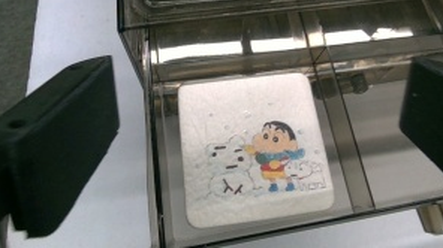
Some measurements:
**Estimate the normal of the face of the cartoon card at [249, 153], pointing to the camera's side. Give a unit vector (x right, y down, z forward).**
x=0.02, y=-0.25, z=-0.97

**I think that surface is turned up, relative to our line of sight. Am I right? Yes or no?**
yes

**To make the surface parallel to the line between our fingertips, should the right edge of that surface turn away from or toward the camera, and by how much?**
turn it toward the camera by 4°

